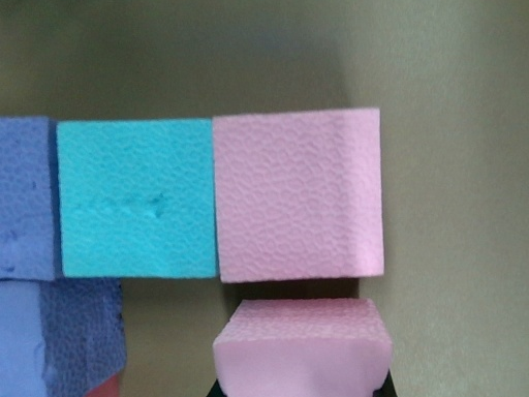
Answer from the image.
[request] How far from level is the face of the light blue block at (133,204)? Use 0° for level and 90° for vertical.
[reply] 1 deg
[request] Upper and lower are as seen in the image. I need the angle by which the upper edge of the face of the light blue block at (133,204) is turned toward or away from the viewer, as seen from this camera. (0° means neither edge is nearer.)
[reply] Away from the viewer by 1 deg
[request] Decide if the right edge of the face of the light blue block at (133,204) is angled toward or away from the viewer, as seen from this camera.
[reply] Toward the viewer
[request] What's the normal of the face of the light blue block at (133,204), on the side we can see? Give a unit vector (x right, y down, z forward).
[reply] x=-0.18, y=-0.03, z=-0.98
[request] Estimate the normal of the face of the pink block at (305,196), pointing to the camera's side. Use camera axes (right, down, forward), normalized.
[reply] x=-0.22, y=-0.03, z=-0.97
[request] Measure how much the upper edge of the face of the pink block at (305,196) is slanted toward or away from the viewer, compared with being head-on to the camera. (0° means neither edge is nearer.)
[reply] Away from the viewer by 2 deg
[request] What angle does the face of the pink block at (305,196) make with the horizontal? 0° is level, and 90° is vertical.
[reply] 1 deg
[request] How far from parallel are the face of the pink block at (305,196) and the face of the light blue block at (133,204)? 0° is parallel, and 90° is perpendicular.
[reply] 3 deg
